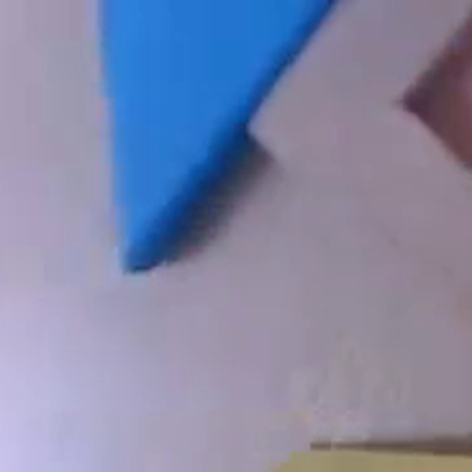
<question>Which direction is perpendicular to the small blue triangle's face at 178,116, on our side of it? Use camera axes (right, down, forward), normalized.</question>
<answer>(-0.30, 0.04, -0.95)</answer>
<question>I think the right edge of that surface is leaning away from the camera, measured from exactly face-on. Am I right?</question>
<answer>no</answer>
